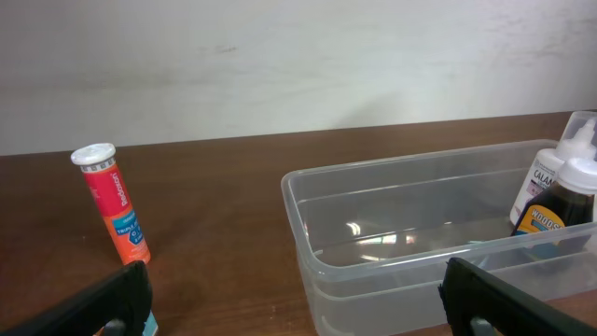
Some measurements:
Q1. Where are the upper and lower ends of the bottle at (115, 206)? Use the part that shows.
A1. (90, 145) and (139, 266)

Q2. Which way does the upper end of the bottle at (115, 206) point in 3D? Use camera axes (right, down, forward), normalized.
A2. (0.02, -0.84, -0.54)

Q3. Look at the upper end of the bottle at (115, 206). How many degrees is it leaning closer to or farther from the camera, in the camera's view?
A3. Closer to the camera by 35 deg.

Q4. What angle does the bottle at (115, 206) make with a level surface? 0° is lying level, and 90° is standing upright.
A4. 85 deg.

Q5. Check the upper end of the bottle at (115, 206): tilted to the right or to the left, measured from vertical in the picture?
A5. To the left.

